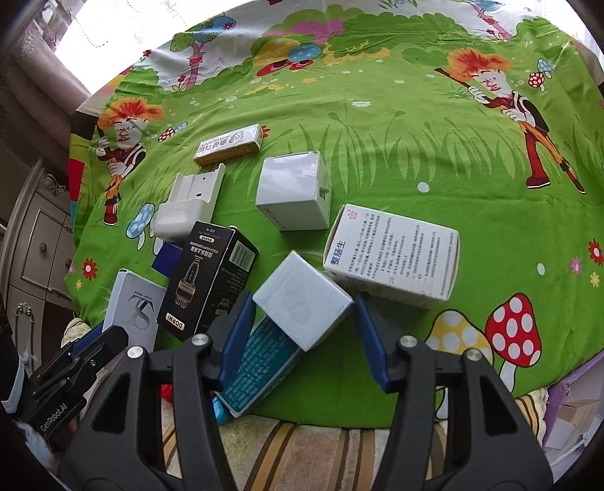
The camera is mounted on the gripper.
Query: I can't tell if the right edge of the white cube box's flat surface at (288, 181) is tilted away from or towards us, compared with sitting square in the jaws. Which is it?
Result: towards
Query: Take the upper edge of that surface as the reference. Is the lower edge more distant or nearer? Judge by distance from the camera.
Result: nearer
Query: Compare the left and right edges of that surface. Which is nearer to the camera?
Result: right
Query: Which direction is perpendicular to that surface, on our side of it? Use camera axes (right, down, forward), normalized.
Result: [-0.29, -0.31, -0.91]
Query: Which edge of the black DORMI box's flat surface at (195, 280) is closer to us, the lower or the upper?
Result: lower
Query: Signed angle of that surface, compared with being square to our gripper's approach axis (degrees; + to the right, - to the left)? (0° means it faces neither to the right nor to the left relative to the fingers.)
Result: -18
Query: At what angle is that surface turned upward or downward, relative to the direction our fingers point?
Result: up by 39°
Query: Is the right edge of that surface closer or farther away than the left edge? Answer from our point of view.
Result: closer
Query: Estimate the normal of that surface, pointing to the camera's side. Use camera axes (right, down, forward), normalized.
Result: [-0.26, -0.36, -0.90]
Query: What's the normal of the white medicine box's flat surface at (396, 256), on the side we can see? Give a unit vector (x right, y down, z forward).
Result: [-0.28, -0.35, -0.89]
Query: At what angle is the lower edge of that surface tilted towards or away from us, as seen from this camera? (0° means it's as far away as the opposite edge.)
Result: towards by 18°
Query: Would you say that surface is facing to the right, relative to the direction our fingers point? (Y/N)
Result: N
